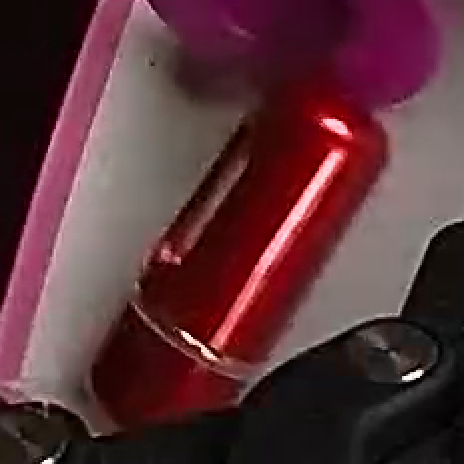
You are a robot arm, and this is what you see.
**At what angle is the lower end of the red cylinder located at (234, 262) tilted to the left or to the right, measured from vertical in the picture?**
34° left

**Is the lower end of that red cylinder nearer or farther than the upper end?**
Farther

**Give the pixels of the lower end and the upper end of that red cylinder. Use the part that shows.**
(122, 430) and (349, 95)

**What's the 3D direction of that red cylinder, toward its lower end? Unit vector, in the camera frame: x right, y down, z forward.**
[-0.56, 0.80, 0.21]

